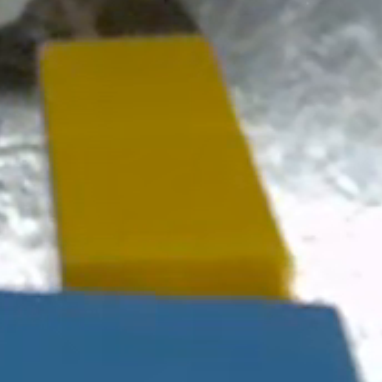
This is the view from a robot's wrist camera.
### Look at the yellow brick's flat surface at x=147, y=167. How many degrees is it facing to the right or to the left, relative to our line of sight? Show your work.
Normal (right, down, forward): [0.01, -0.84, -0.54]
Result: left by 1°

